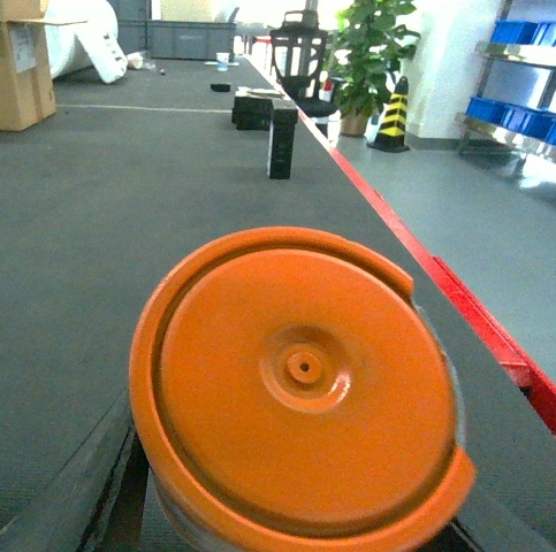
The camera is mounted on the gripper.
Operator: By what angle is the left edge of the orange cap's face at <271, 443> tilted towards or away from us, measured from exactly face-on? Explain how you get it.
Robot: Normal (right, down, forward): [0.15, -0.16, -0.97]
Result: towards us by 8 degrees
